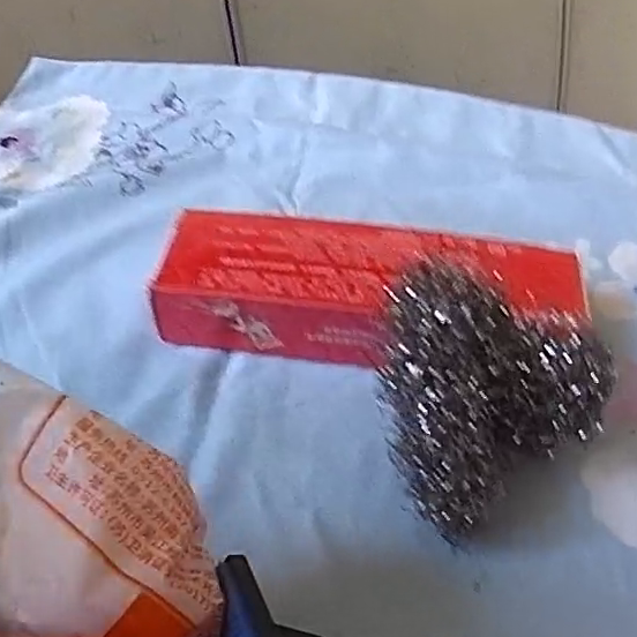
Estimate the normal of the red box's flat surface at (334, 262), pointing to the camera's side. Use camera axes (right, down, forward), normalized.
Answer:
x=0.00, y=-0.69, z=-0.72
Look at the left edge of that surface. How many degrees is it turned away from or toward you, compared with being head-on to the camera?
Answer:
toward by 1 deg
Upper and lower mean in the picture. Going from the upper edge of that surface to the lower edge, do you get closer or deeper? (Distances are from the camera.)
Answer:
closer
